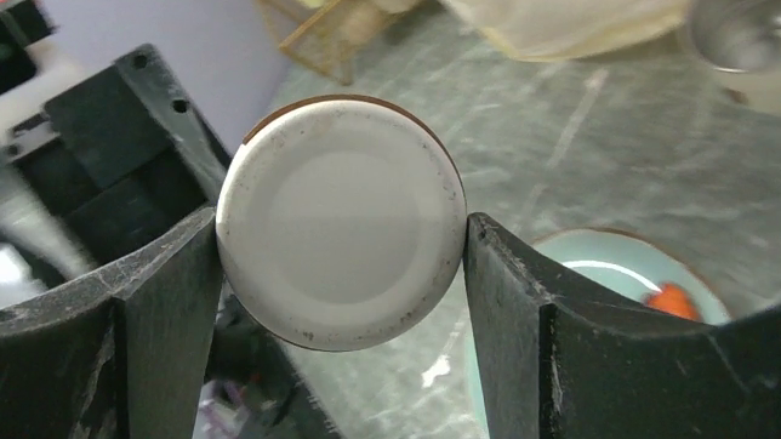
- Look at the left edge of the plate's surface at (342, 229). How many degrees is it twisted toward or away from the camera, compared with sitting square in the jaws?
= 3 degrees toward the camera
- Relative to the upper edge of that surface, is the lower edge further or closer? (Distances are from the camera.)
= Further
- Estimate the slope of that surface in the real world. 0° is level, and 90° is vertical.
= 54 degrees
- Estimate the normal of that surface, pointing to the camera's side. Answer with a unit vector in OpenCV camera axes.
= x=0.08, y=0.20, z=-0.98
